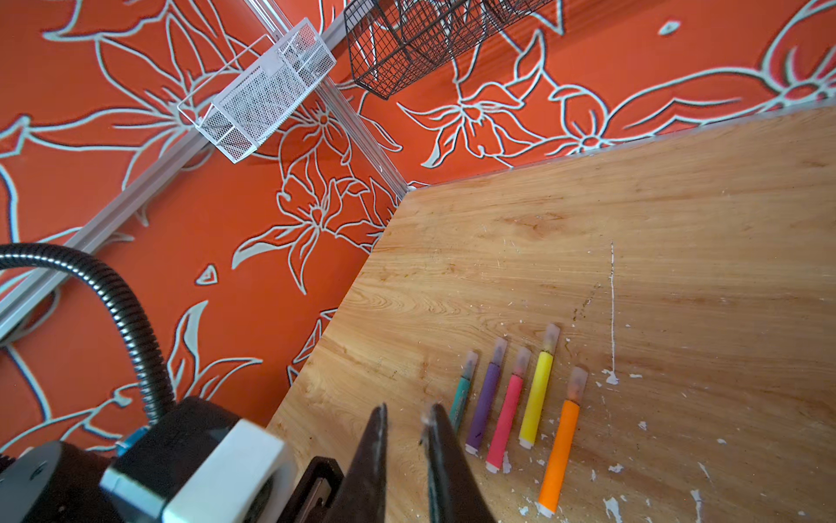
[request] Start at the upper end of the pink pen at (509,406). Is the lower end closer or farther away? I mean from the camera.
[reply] Closer.
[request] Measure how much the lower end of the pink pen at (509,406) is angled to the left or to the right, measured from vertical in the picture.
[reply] 16 degrees to the left.
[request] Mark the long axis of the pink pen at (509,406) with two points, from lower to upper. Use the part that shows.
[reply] (491,472) and (526,348)
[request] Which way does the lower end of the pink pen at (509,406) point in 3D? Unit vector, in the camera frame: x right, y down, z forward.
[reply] x=-0.43, y=0.81, z=-0.40
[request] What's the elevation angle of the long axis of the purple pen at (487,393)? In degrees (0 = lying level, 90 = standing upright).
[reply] 1 degree.
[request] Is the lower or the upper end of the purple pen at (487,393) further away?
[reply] The upper end.
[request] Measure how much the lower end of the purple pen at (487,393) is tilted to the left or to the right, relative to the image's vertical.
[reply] 16 degrees to the left.
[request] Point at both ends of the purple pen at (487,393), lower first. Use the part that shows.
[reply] (471,453) and (503,338)
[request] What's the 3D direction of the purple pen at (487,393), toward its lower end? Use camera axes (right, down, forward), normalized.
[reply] x=-0.40, y=0.79, z=-0.46
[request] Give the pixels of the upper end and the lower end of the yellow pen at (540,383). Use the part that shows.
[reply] (554,324) and (524,447)
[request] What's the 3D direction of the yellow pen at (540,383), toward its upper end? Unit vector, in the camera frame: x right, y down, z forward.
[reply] x=0.43, y=-0.80, z=0.42
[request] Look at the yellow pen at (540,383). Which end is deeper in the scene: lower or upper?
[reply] The upper end.
